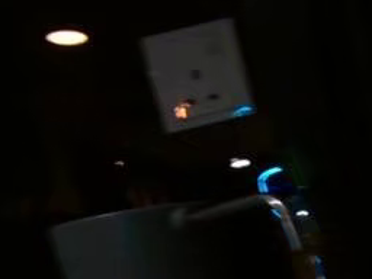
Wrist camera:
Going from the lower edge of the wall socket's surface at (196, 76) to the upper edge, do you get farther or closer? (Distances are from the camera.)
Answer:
farther
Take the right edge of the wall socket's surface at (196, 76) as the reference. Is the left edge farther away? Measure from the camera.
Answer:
yes
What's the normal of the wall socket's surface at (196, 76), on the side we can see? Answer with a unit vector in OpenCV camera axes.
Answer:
(-0.32, -0.13, -0.94)
